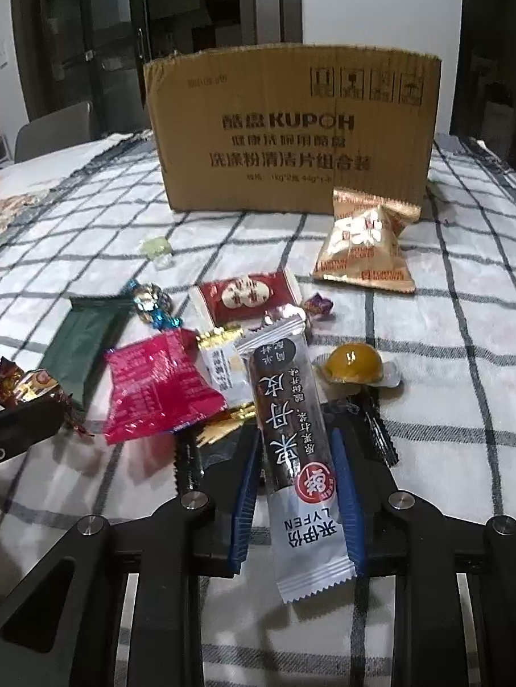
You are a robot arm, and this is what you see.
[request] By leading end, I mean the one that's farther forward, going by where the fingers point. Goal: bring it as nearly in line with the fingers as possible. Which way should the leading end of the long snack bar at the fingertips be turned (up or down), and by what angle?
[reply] Turn it down by 30°.
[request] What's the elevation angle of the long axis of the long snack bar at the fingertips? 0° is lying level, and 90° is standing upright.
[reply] 3°.
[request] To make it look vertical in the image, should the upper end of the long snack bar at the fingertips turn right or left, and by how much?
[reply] Turn it right by 9°.
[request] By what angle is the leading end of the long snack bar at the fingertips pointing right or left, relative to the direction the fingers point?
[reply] Left by 9°.
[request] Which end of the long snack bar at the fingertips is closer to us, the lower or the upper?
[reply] Lower.
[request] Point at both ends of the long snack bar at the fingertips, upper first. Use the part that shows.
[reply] [273, 314] and [317, 598]
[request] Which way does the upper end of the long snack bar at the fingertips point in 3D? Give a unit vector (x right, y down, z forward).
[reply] x=-0.06, y=-0.71, z=0.70
